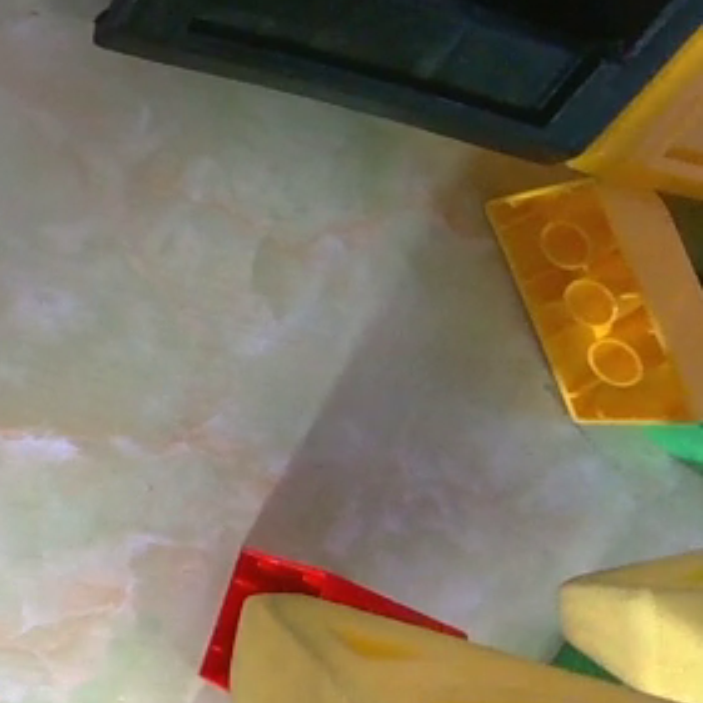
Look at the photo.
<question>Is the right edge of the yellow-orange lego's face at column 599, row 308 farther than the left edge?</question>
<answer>No</answer>
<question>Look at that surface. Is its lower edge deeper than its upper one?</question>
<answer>Yes</answer>
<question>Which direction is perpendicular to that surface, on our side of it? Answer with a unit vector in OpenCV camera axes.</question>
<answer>(-0.66, 0.40, -0.64)</answer>
